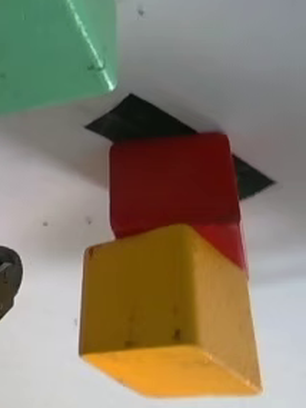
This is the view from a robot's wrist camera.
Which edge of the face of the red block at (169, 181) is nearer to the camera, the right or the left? right
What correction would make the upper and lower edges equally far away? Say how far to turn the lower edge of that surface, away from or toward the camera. turn it away from the camera by 37°
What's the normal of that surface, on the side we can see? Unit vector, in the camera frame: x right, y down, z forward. (-0.15, -0.57, -0.80)
